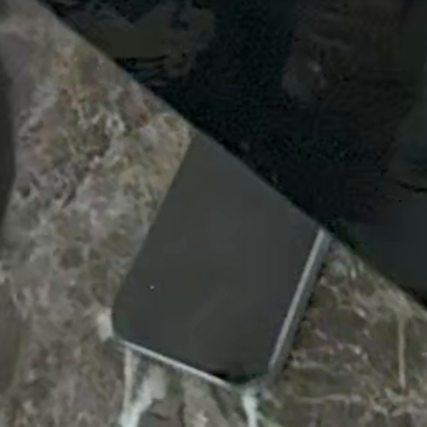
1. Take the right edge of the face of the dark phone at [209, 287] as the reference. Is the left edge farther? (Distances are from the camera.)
yes
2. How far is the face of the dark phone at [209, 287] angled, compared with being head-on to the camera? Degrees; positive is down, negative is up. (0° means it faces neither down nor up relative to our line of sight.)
-24
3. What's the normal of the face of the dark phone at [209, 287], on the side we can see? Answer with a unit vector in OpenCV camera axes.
x=-0.42, y=-0.40, z=-0.82
